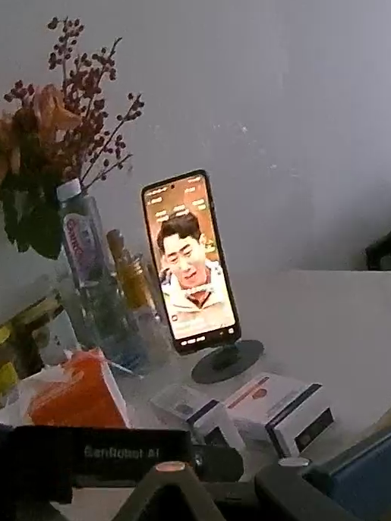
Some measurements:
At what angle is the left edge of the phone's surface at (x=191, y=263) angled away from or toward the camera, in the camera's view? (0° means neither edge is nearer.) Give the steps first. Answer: Normal (right, down, forward): [-0.31, 0.09, -0.95]
Result: 19 degrees away
